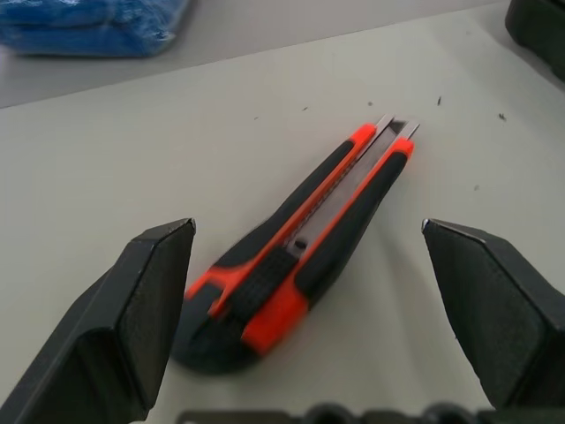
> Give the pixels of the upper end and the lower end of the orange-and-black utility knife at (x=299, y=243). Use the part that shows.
(x=406, y=116) and (x=189, y=372)
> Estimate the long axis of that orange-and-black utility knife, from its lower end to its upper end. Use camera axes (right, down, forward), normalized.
[0.60, -0.64, 0.48]
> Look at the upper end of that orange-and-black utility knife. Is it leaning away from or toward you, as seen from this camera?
Away
